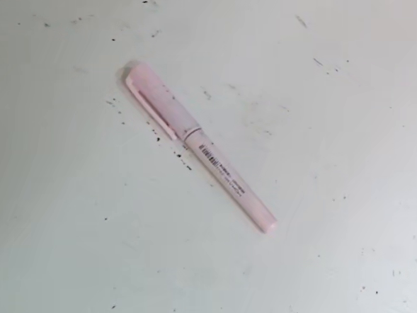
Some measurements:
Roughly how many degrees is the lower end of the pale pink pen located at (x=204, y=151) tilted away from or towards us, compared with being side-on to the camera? 16 degrees towards.
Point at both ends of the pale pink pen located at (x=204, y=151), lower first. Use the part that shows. (x=273, y=227) and (x=128, y=68)
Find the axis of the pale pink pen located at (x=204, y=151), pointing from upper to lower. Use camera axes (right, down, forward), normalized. (0.63, 0.73, -0.26)
